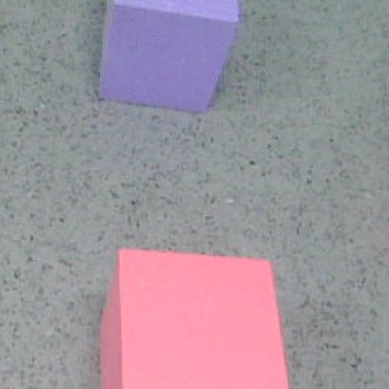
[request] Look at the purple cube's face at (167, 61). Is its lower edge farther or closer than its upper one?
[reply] farther
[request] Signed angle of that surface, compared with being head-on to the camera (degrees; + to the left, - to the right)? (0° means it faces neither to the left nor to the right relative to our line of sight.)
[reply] 0
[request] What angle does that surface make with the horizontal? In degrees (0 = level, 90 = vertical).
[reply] 90 degrees
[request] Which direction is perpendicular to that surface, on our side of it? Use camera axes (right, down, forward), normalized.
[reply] x=0.02, y=0.76, z=-0.64
